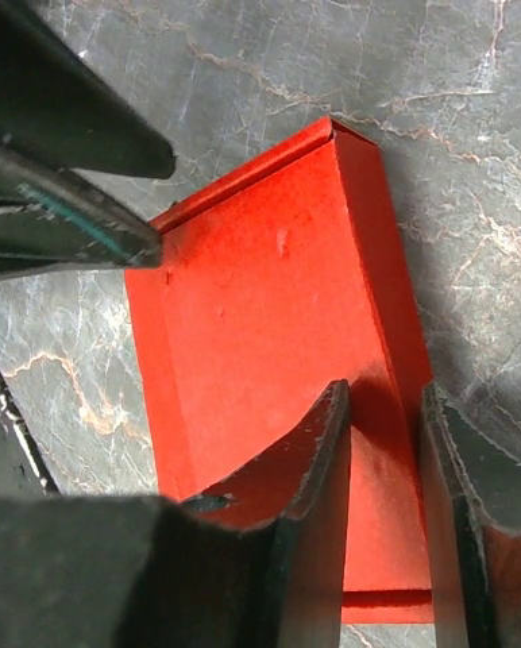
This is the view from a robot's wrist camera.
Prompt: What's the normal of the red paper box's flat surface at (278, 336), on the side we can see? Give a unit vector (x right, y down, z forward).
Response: [-0.70, 0.03, -0.71]

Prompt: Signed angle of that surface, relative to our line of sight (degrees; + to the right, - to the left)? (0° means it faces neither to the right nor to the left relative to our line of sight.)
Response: -43

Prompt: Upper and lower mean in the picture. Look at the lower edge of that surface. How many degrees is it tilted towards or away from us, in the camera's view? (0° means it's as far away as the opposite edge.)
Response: 3 degrees away

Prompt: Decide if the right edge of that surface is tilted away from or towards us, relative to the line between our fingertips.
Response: towards

